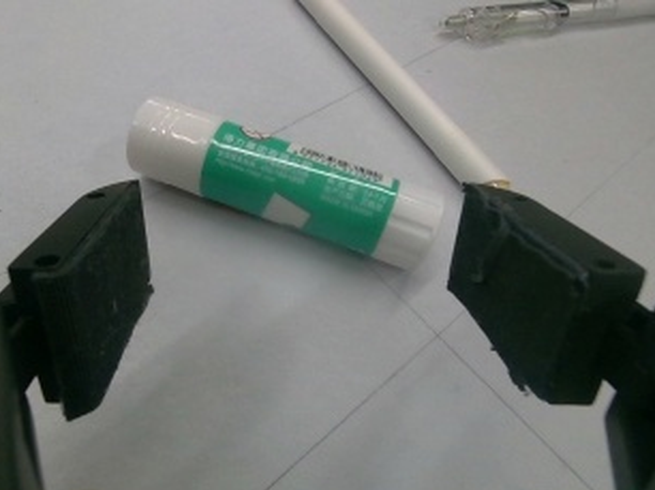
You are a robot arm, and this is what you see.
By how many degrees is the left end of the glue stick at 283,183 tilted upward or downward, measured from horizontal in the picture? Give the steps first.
Ends: left 131,127; right 432,239
Result: 20° up
